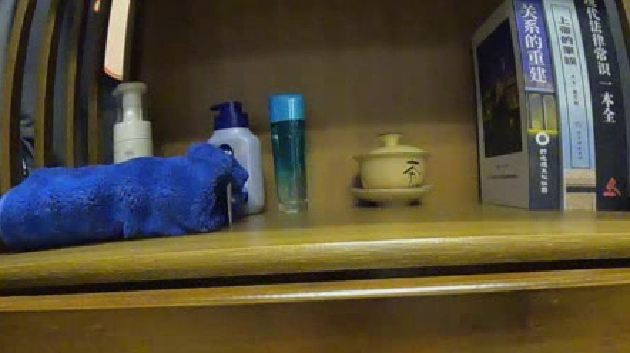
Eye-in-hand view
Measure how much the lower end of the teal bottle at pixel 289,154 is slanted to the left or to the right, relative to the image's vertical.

right by 4°

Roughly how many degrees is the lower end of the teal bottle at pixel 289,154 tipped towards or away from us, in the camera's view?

away by 2°

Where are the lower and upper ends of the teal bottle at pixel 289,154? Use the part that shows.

293,214 and 285,94

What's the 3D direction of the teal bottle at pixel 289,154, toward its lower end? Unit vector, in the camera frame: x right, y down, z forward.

(0.06, 0.99, 0.10)

